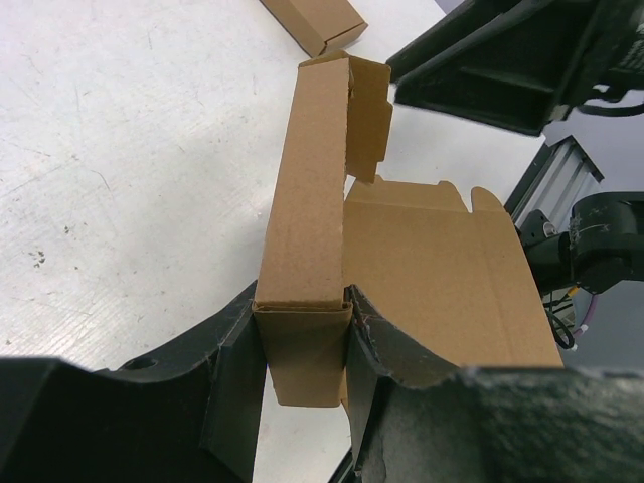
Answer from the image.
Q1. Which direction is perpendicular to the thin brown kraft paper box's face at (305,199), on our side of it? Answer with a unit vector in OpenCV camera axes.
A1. [-0.17, -0.62, -0.77]

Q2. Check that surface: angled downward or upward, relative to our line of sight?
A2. Up

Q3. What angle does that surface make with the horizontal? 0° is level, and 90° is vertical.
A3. 41 degrees

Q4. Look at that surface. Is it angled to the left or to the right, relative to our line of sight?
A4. Left

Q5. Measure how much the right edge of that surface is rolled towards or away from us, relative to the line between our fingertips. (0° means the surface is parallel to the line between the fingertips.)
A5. Towards by 10 degrees

